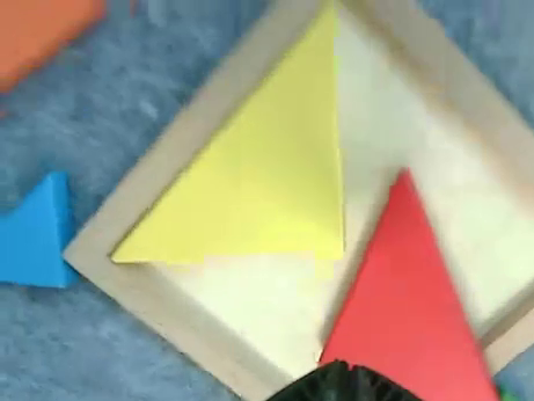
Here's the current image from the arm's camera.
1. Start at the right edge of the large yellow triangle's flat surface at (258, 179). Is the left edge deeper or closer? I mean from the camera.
Deeper
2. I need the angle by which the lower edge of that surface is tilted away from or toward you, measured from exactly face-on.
7 deg away
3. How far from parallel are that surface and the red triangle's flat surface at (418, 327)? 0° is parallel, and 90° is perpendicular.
5 deg
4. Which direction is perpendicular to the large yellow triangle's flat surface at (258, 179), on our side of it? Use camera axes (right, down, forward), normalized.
x=-0.21, y=0.16, z=-0.97
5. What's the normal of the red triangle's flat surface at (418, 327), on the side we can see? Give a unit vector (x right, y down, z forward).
x=-0.25, y=0.22, z=-0.94
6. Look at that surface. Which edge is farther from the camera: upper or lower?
Lower
